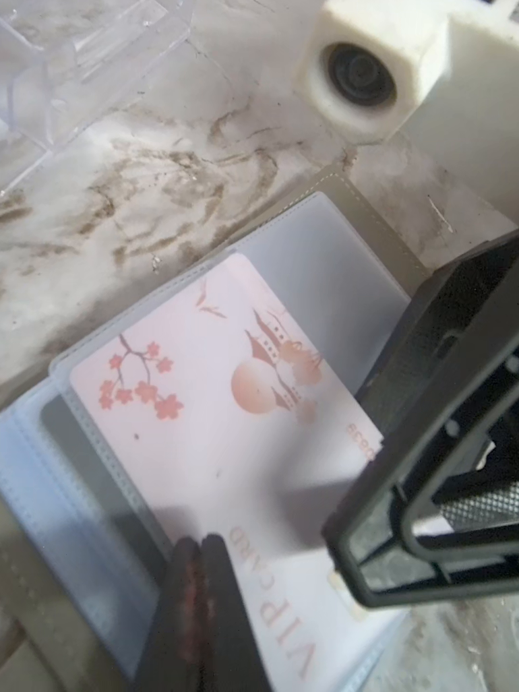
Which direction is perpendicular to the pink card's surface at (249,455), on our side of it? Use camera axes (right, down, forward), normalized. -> [0.28, -0.23, -0.93]
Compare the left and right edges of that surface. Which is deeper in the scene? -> the right edge
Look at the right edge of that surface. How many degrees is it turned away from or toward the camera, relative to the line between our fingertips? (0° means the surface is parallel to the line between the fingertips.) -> 9° away from the camera
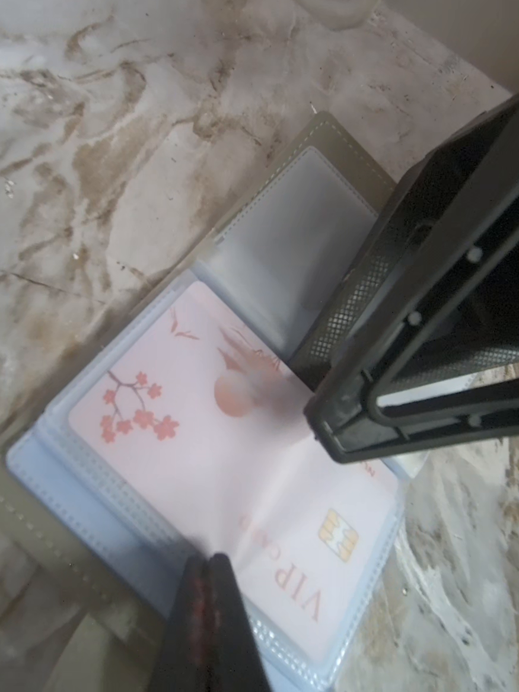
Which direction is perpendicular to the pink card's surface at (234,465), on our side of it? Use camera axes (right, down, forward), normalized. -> [0.42, -0.36, -0.83]
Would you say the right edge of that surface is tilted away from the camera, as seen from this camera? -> yes
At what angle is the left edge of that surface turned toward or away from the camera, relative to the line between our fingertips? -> 18° toward the camera
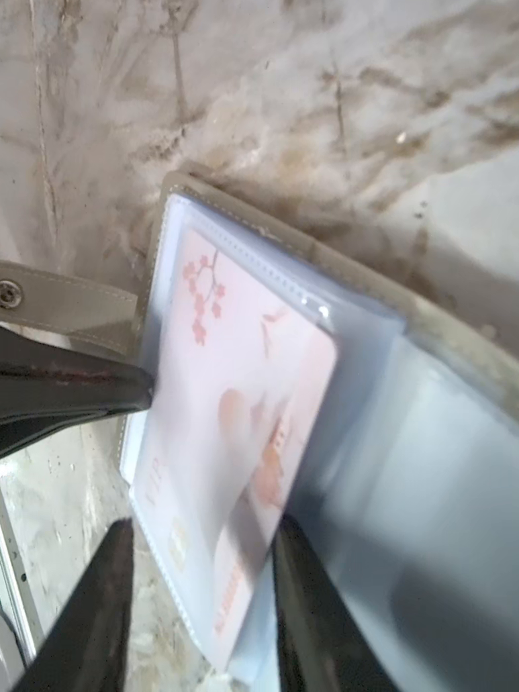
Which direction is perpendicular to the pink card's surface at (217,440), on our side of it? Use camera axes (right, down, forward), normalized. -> [-0.73, 0.10, -0.68]
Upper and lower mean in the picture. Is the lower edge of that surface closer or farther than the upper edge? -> farther
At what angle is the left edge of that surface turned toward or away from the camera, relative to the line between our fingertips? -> 53° away from the camera
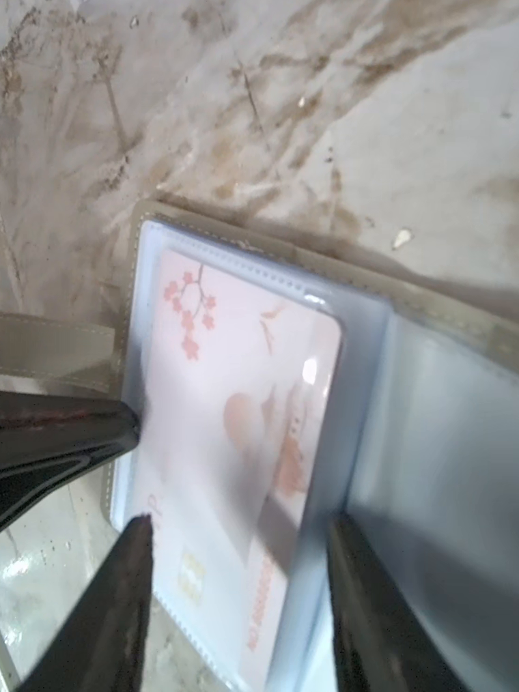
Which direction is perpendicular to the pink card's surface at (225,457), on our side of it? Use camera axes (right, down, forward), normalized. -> [-0.64, 0.16, -0.75]
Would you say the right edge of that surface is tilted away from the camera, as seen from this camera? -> no
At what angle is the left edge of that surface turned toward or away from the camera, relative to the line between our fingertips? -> 42° away from the camera
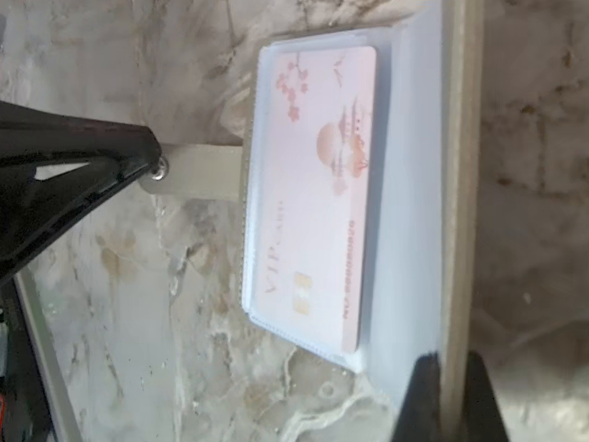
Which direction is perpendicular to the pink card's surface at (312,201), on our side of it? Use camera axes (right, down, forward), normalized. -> [-0.82, 0.07, -0.57]
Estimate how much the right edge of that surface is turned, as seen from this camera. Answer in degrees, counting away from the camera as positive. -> -53
